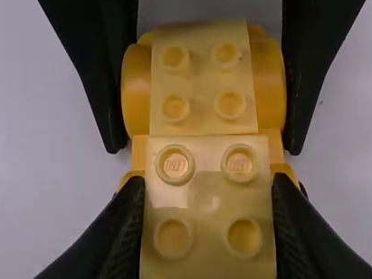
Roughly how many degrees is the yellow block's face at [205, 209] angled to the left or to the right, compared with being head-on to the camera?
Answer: Left by 1°
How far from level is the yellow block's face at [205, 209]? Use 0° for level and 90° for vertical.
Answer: 2°
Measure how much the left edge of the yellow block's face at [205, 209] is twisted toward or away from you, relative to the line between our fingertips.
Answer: 0°
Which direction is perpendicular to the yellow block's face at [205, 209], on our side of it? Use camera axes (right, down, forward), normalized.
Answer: x=-0.08, y=-0.23, z=-0.97
